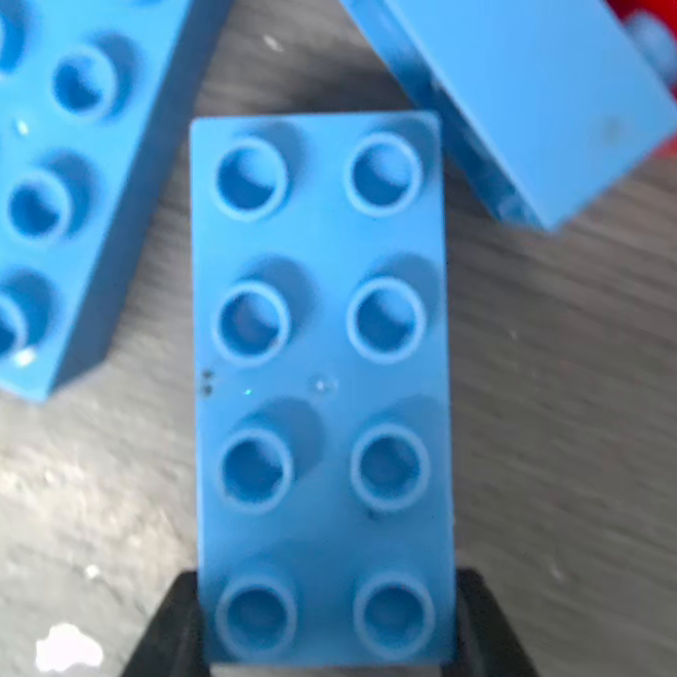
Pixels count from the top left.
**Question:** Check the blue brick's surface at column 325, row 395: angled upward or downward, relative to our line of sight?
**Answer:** Down.

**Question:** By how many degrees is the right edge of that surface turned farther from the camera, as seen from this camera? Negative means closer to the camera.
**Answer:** -2

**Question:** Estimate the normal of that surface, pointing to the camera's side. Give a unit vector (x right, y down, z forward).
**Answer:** (-0.02, 0.11, -0.99)

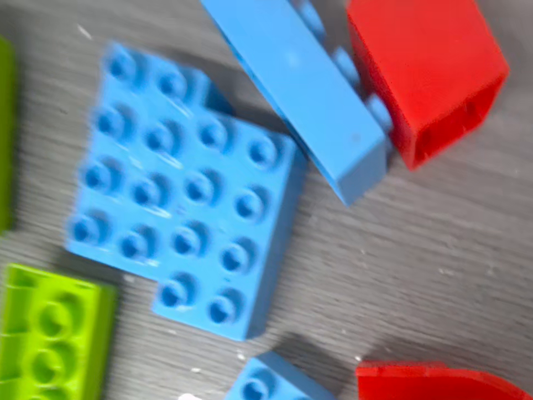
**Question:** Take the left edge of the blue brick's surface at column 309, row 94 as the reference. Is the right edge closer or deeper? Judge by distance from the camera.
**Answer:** Closer.

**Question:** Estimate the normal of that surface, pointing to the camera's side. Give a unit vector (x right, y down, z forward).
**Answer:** (-0.33, -0.22, -0.92)

